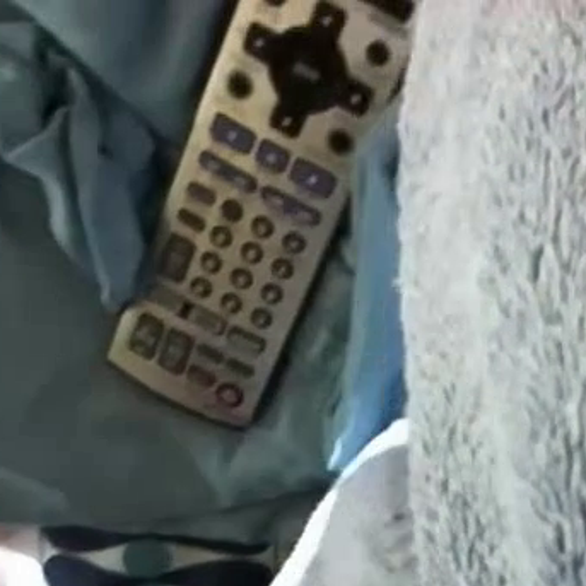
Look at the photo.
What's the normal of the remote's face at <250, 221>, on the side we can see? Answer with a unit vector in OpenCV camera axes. x=-0.19, y=0.15, z=-0.97
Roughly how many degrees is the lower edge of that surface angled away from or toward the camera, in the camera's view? Away from the camera by 6°.
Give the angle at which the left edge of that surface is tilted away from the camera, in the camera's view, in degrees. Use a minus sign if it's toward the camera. 13
